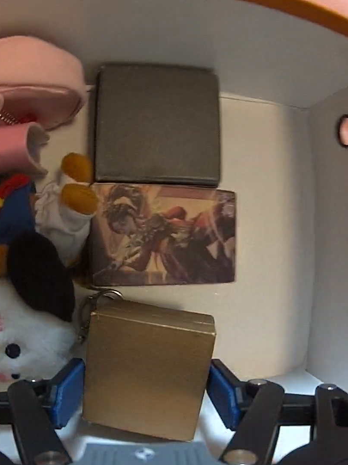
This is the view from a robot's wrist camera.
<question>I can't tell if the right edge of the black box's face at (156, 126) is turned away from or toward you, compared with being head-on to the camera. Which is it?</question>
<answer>Away from me</answer>
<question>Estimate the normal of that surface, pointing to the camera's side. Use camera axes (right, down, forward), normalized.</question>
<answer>(0.27, 0.03, -0.96)</answer>
